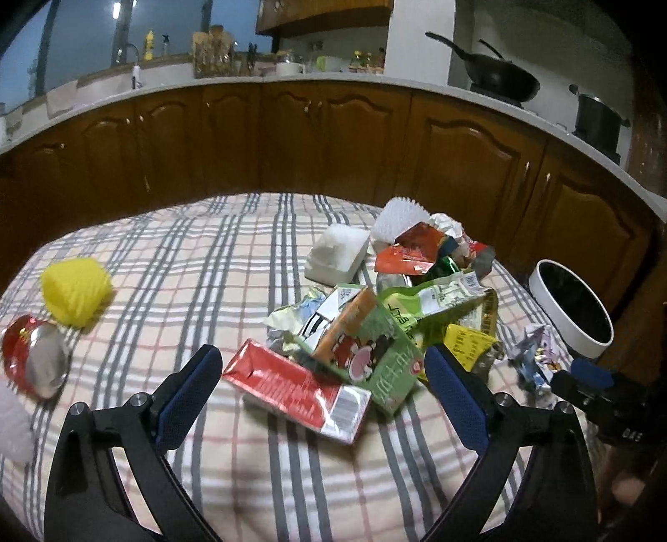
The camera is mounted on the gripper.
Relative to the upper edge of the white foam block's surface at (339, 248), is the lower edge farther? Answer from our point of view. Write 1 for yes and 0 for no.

0

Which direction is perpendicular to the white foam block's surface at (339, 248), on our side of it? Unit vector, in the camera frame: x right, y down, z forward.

x=0.06, y=-0.70, z=-0.71

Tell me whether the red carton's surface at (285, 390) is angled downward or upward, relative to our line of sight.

up

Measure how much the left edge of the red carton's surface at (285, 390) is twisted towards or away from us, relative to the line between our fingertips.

4 degrees towards

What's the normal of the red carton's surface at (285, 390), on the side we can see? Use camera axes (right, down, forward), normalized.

x=0.12, y=-0.71, z=-0.70

